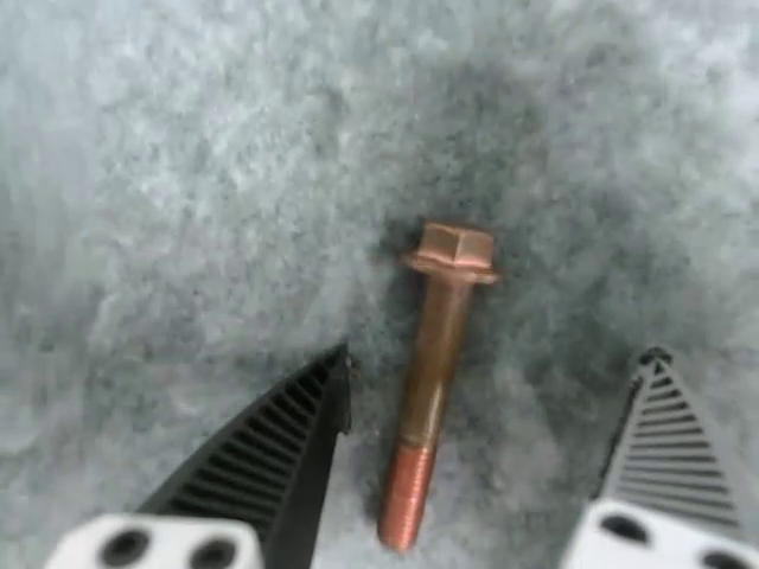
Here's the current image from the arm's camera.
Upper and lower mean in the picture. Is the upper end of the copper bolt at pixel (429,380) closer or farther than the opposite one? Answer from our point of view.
closer
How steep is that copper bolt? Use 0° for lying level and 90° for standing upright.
2°
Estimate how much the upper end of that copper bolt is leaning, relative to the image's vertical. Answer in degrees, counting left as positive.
-12
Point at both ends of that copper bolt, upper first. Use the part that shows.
(462,226) and (393,549)
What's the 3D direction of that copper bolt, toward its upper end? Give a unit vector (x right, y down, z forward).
x=0.18, y=-0.96, z=-0.21
